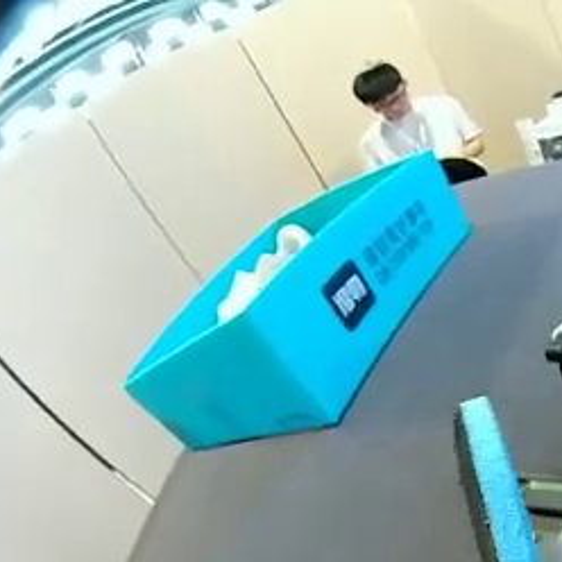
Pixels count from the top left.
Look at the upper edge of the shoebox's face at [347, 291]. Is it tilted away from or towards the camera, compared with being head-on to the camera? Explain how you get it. Normal (right, down, forward): (0.60, -0.26, -0.76)
Result: Away
